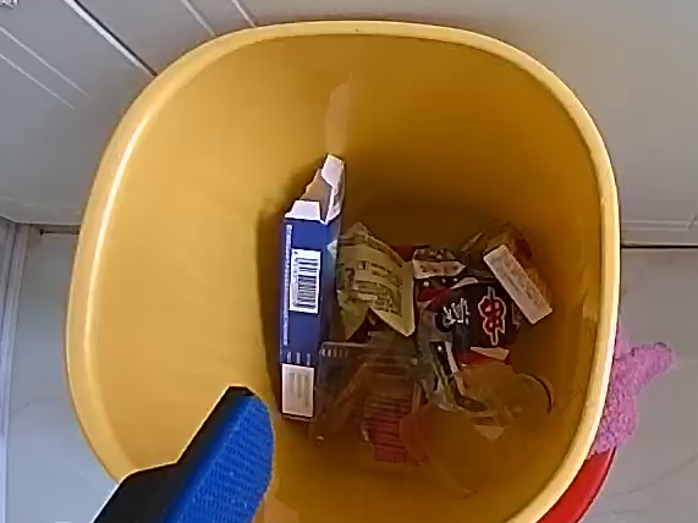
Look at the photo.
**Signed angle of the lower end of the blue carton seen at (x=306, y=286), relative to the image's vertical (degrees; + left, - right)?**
7

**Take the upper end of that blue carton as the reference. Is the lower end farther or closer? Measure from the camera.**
farther

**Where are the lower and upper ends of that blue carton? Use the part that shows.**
(x=292, y=418) and (x=325, y=154)

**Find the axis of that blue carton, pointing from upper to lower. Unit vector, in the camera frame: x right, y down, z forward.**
(-0.15, 0.90, 0.42)

